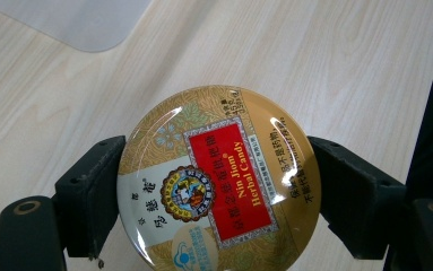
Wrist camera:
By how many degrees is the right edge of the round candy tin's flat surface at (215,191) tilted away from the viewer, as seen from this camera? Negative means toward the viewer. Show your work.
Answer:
Normal (right, down, forward): [0.12, -0.11, -0.99]
Result: 7
